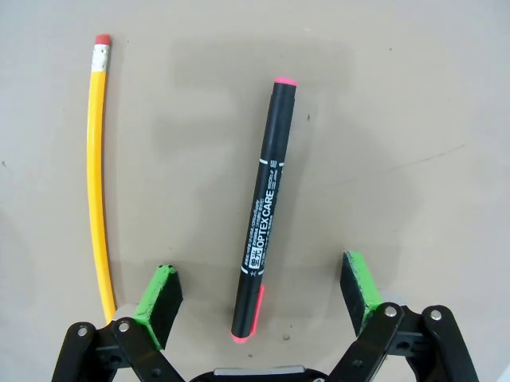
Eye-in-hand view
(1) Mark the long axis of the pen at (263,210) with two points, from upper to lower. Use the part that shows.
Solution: (285,78) and (240,343)
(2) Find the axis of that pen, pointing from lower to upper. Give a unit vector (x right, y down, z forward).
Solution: (0.15, -0.95, -0.28)
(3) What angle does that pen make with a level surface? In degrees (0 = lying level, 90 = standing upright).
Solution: 0 deg
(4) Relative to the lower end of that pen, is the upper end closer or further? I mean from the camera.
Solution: closer
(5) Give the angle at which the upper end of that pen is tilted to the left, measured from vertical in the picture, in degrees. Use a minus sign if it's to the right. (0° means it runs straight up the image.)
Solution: -10
